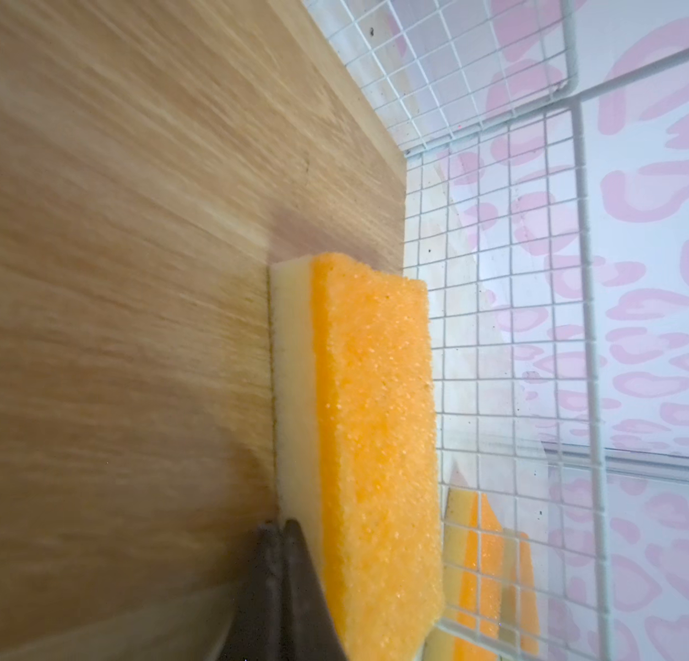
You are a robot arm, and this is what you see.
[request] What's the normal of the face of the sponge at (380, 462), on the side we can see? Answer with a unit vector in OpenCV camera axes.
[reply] [0.83, -0.07, -0.55]
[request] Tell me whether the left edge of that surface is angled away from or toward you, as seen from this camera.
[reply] toward me
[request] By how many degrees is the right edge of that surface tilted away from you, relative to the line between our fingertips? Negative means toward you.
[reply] 46
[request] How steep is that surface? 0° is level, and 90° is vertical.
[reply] 3°
